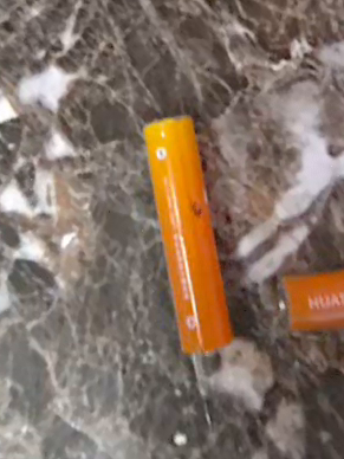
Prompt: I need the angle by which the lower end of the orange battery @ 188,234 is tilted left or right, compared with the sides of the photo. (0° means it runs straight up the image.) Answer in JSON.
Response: {"direction": "right", "degrees": 10}

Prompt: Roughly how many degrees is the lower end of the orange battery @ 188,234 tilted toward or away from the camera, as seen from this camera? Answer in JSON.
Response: {"direction": "away", "degrees": 3}

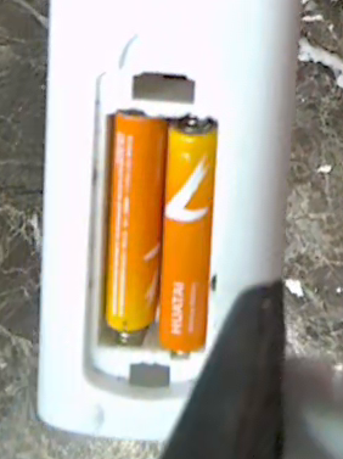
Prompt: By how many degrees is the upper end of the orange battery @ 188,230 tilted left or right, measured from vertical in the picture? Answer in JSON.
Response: {"direction": "right", "degrees": 4}

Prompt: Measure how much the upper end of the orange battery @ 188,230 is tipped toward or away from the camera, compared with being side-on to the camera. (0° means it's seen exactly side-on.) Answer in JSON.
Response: {"direction": "toward", "degrees": 28}

